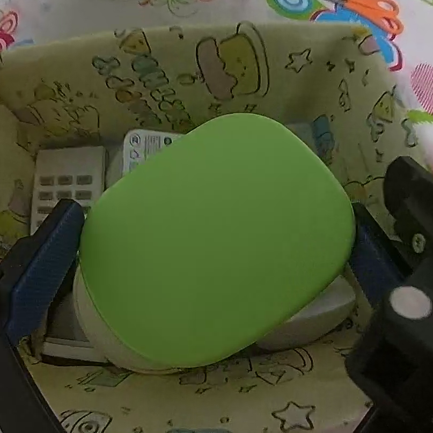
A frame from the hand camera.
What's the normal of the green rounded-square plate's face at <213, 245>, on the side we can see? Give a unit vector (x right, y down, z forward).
x=-0.10, y=-0.15, z=-0.98
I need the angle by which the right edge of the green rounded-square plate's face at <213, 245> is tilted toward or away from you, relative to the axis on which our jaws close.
toward by 8°
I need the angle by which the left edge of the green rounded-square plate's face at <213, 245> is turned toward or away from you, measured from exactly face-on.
away by 6°
